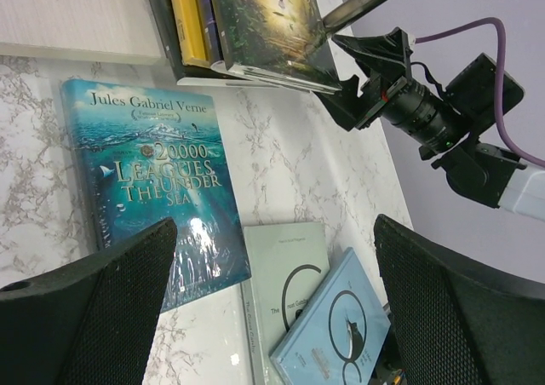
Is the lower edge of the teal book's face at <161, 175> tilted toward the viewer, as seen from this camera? Yes.
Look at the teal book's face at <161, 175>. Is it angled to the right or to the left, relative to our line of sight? Right.
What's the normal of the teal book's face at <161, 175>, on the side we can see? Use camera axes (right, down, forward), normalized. x=0.69, y=-0.22, z=-0.69
